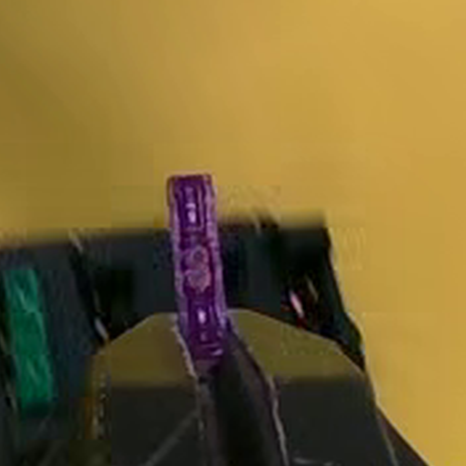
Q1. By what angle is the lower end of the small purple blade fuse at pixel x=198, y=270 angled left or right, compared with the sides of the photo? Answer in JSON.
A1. {"direction": "right", "degrees": 6}

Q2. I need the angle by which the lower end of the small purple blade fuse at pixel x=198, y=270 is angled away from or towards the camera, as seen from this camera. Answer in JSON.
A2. {"direction": "towards", "degrees": 30}

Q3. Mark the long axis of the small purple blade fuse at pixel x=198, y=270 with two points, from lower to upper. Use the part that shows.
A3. x=208, y=366 and x=188, y=175

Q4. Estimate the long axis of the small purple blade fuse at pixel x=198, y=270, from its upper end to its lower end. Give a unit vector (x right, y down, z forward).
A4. (0.11, 0.85, -0.52)

